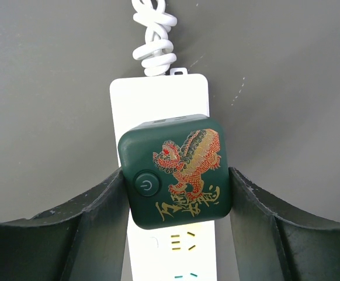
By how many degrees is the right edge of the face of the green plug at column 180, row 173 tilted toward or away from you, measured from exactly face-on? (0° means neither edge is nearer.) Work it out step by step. Normal (right, down, forward): x=-0.06, y=0.10, z=-0.99
Result: Toward me by 1 degree
